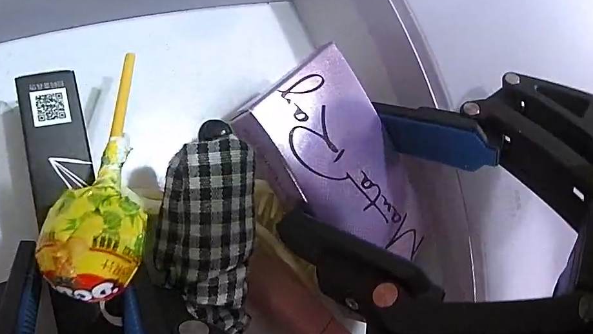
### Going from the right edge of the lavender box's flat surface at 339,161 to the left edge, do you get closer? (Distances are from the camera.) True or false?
true

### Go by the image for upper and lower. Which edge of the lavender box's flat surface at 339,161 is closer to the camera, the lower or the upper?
lower

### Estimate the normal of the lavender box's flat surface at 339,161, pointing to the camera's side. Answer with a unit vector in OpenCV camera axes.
[0.56, -0.11, -0.82]

